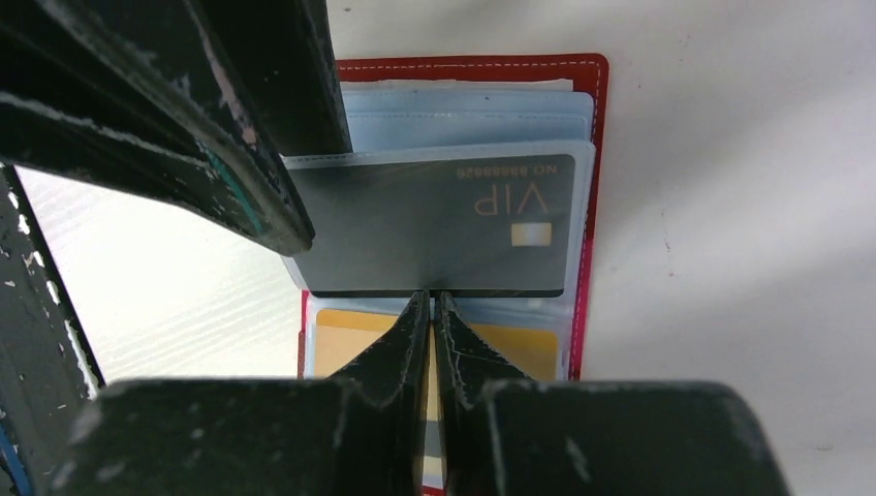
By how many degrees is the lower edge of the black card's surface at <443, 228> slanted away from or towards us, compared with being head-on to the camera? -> 39° away
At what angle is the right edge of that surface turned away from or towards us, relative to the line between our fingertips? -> 7° towards
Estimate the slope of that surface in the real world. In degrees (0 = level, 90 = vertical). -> 38°
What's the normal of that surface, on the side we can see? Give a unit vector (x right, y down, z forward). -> [-0.11, 0.66, -0.74]
